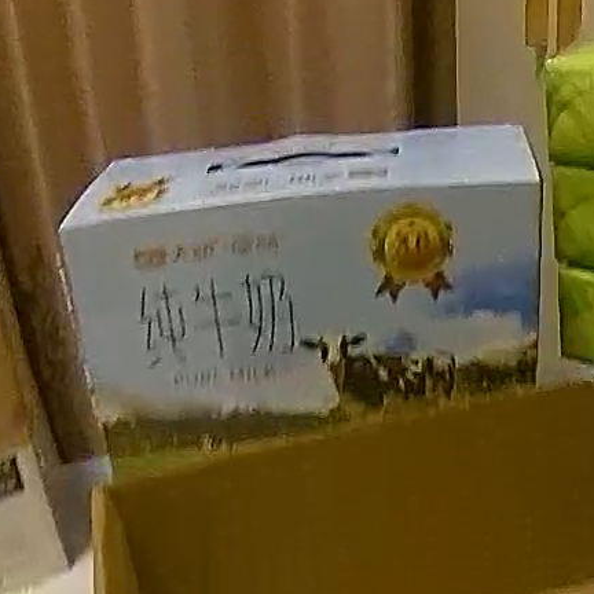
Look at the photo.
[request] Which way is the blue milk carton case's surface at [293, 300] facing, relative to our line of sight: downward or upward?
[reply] Down
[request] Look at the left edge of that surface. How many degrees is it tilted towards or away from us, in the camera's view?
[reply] 5° away
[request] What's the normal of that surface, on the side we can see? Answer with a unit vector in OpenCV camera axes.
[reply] [-0.08, 0.37, -0.93]
